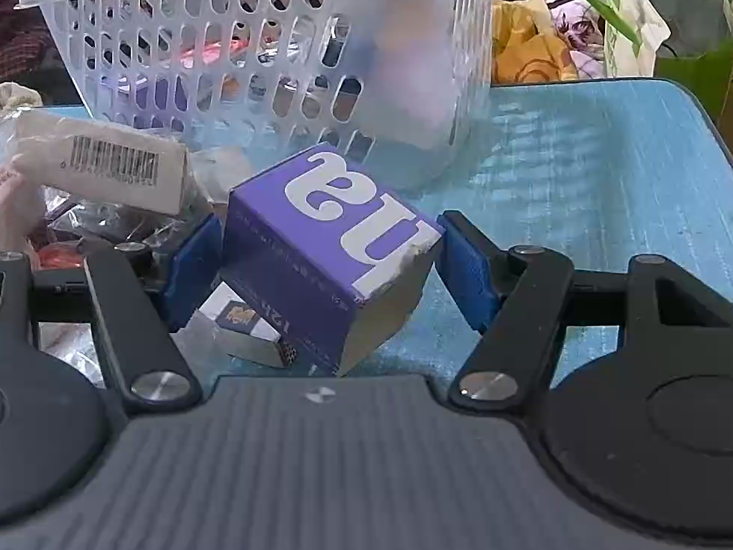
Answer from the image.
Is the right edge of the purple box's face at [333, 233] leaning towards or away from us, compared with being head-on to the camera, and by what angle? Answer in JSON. {"direction": "away", "degrees": 11}
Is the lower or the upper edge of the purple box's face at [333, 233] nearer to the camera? Lower
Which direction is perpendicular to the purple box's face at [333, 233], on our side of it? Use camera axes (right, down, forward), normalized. (0.17, -0.64, -0.75)
